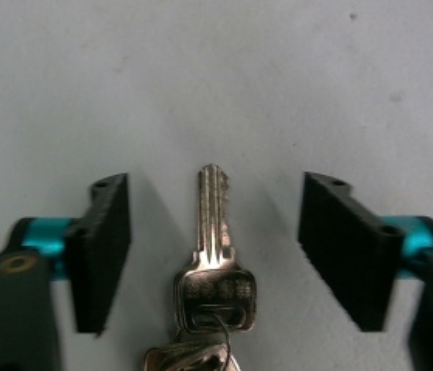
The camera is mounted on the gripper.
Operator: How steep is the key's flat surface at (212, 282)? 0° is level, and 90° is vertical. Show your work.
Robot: Normal (right, down, forward): x=0.08, y=-0.12, z=-0.99
Up: x=0.08, y=-0.09, z=-0.99
Result: 2 deg
